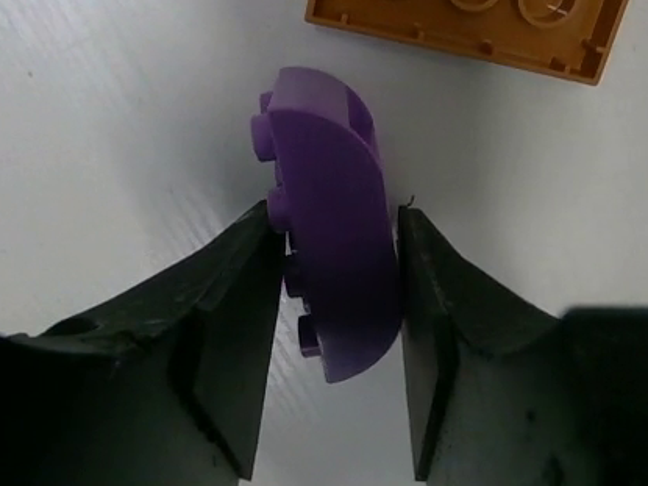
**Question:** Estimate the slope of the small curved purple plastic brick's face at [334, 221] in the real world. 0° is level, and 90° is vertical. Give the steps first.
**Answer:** Normal (right, down, forward): x=0.04, y=0.48, z=-0.87
Up: x=0.00, y=0.49, z=-0.87
Result: 2°.

